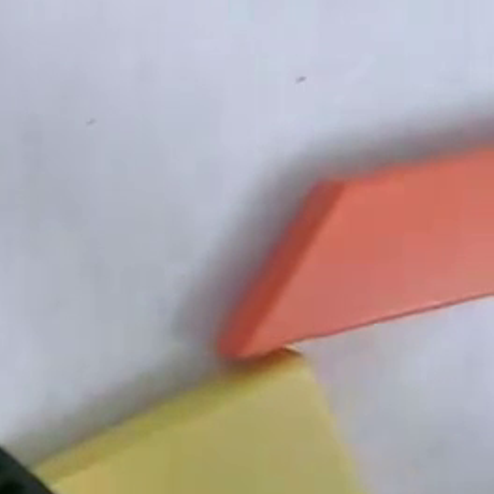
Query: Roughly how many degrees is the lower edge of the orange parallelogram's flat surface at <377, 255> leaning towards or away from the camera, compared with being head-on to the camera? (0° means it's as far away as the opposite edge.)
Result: Away by 1 deg.
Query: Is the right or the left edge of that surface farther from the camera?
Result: Right.
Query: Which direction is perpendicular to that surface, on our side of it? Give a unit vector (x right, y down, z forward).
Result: x=0.44, y=0.01, z=-0.90
